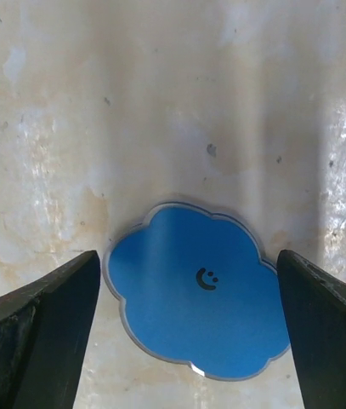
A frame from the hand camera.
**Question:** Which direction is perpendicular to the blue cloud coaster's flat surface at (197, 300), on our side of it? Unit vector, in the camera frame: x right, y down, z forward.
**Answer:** [-0.18, 0.29, -0.94]

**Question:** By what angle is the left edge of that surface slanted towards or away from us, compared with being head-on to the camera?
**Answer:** Away by 8 degrees

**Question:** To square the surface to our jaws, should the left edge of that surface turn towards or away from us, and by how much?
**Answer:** Turn it towards us by 7 degrees

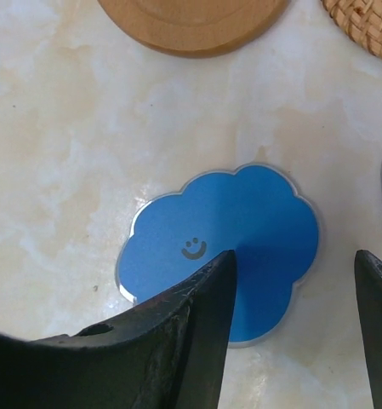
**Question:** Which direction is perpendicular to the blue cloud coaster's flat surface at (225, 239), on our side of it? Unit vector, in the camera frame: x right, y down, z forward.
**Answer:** [-0.34, 0.04, -0.94]

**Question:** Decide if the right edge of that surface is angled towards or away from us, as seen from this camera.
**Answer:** Towards

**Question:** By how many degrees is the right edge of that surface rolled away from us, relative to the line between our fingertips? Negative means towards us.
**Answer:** -3

